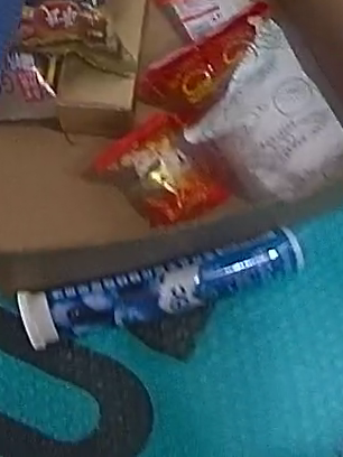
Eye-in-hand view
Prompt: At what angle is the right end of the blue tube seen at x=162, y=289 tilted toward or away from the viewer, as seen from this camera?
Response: 6 degrees away

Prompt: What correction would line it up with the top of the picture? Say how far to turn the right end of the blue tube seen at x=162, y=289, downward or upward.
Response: turn it 14 degrees down

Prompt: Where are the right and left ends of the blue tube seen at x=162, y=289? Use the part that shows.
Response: x=300, y=246 and x=21, y=318

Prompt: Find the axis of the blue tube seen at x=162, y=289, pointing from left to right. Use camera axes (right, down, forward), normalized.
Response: x=0.95, y=-0.28, z=0.14

